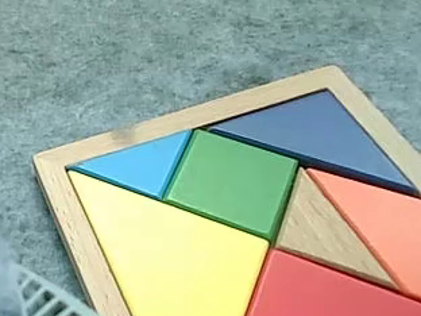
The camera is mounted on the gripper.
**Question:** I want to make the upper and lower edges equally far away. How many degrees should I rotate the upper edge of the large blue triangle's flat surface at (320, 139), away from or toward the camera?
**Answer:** turn it 43 deg toward the camera

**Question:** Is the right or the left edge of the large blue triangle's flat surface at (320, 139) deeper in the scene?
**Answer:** the right edge

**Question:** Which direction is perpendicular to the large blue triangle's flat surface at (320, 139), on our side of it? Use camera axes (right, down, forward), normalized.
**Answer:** x=0.16, y=-0.63, z=-0.76

